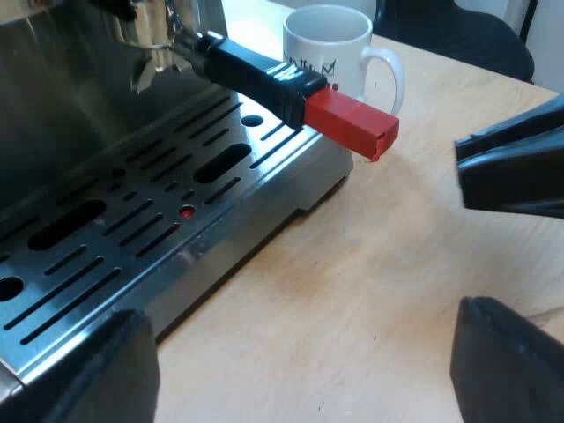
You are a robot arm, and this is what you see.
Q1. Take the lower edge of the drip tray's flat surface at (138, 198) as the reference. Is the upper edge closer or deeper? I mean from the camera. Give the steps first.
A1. Normal (right, down, forward): [0.01, -0.73, -0.69]
Result: deeper

